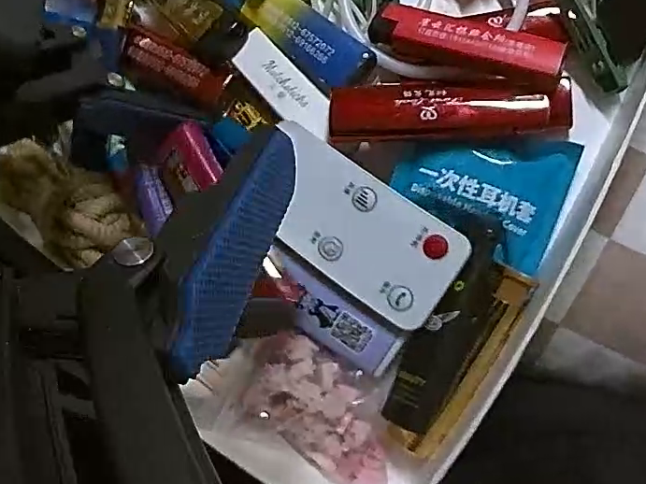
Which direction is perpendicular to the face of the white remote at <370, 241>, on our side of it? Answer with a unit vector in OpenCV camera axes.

x=-0.30, y=-0.04, z=-0.95

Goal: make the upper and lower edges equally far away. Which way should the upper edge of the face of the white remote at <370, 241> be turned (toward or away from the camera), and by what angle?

Turn it 3 degrees toward the camera.

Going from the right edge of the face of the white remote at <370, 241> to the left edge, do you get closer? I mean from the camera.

No.

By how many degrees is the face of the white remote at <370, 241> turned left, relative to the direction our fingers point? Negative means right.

3

